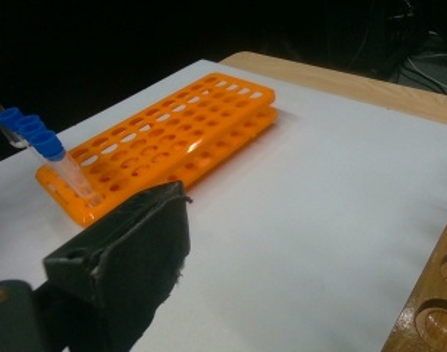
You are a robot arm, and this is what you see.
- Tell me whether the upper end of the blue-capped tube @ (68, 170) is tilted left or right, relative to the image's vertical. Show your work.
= Ends: upper (37, 132); lower (96, 204)
Result: left
